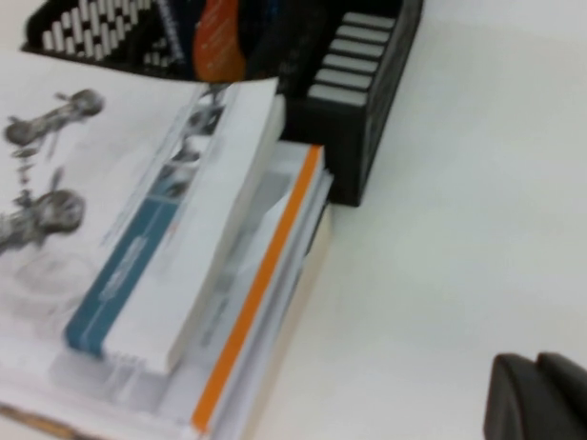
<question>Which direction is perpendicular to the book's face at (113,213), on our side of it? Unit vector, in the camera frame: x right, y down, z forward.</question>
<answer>x=-0.04, y=-0.62, z=-0.78</answer>
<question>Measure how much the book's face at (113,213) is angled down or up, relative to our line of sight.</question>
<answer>up by 41°</answer>
